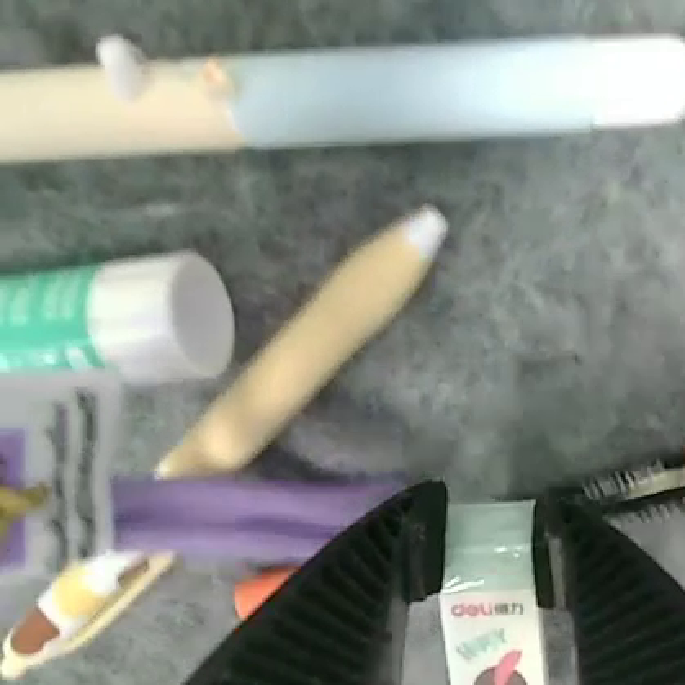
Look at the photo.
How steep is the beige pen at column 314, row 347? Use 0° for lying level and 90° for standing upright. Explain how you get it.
Ends: lower column 174, row 491; upper column 442, row 215
Axis, upper to lower (right, down, forward): x=-0.62, y=0.66, z=0.42
Up: x=-0.26, y=0.36, z=-0.90
Result: 1°.
